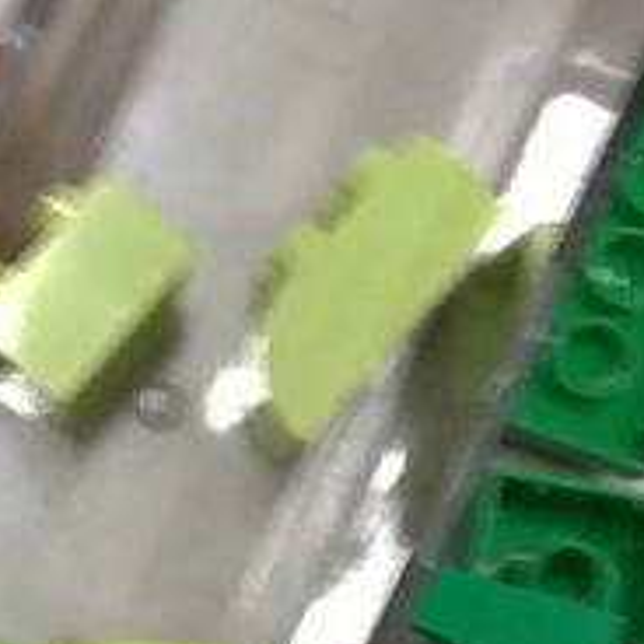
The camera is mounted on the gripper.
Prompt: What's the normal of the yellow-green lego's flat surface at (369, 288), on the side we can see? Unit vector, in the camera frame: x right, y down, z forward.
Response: x=0.16, y=-0.20, z=-0.97

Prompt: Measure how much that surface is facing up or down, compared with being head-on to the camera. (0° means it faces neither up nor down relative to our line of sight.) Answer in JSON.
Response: {"direction": "up", "degrees": 13}

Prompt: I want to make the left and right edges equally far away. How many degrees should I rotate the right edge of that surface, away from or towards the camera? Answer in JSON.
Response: {"turn": "towards", "degrees": 11}

